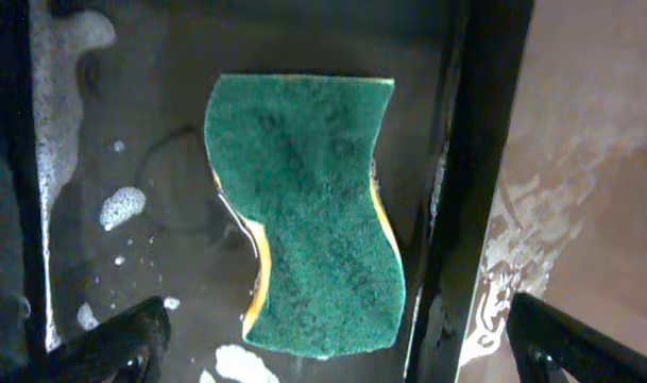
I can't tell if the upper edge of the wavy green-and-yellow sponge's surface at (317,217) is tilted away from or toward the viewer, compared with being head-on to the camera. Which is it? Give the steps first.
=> Normal (right, down, forward): [0.04, 0.19, -0.98]
Result: toward the viewer
